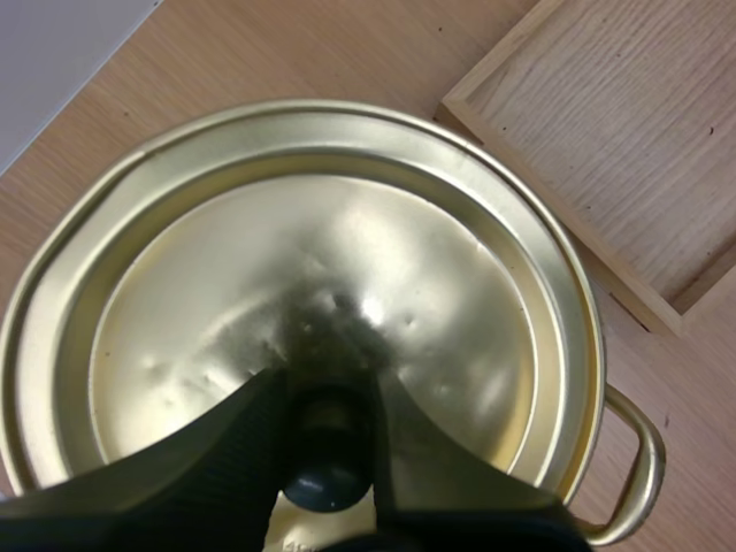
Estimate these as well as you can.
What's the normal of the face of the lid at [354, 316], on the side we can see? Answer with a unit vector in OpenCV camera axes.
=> (0.05, 0.15, -0.99)
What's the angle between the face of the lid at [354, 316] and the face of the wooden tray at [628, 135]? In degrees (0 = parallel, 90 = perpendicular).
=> 8 deg
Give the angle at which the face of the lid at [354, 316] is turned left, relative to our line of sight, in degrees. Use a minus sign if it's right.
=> -1
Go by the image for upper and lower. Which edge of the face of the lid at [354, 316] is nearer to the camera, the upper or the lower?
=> Upper
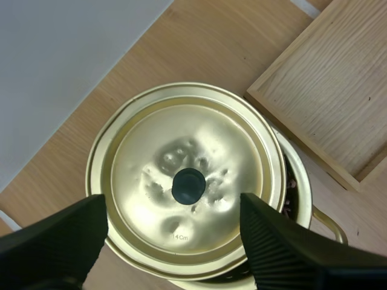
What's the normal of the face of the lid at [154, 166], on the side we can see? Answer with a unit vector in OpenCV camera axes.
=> (-0.03, 0.04, -1.00)
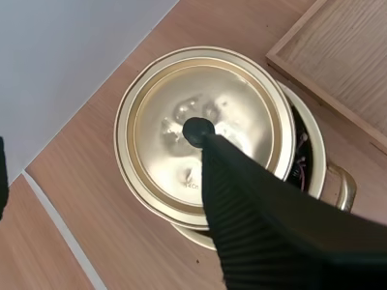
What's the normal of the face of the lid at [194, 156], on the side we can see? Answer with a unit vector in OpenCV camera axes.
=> (-0.25, -0.11, -0.96)
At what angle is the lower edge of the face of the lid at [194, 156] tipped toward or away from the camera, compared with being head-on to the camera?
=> 5 deg toward
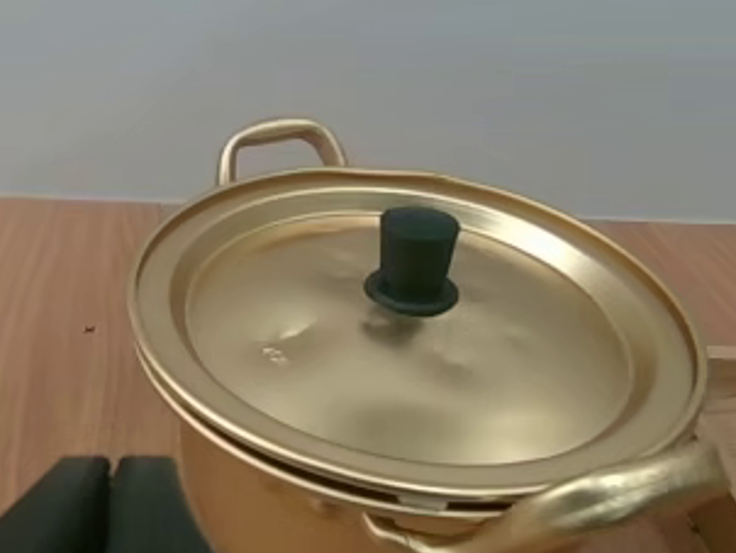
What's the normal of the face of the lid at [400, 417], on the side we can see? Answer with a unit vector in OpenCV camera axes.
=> (0.12, -0.85, -0.52)
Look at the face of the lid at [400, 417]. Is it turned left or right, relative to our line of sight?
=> Right
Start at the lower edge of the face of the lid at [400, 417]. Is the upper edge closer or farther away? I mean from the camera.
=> Farther away
